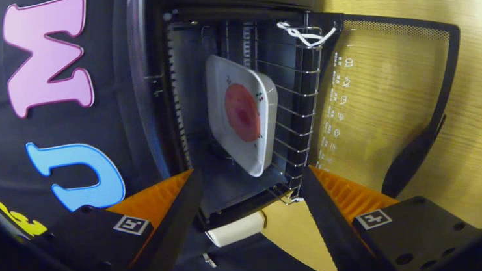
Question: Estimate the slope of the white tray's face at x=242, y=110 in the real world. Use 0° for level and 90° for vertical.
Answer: 6°

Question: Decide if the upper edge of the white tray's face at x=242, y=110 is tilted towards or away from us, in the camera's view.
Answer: towards us

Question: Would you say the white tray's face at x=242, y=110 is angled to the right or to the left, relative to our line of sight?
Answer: to the left

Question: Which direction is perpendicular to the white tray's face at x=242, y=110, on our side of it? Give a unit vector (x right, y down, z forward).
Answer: [-0.85, 0.27, -0.45]

